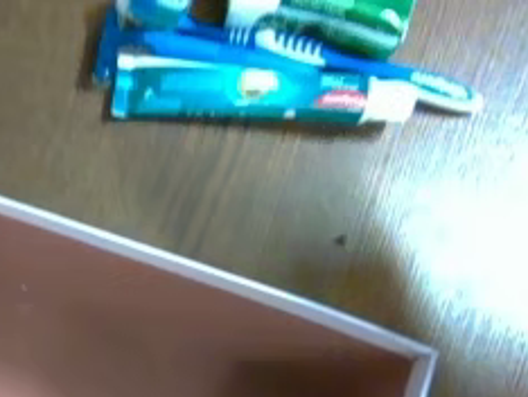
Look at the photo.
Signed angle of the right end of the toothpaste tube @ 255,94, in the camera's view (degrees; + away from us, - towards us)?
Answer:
5
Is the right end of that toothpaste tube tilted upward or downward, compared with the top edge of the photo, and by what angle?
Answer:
Downward by 5 degrees
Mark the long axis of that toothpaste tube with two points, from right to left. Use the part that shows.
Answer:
413,107 and 113,83
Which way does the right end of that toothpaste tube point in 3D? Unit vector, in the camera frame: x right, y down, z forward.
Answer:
x=0.98, y=0.16, z=0.13
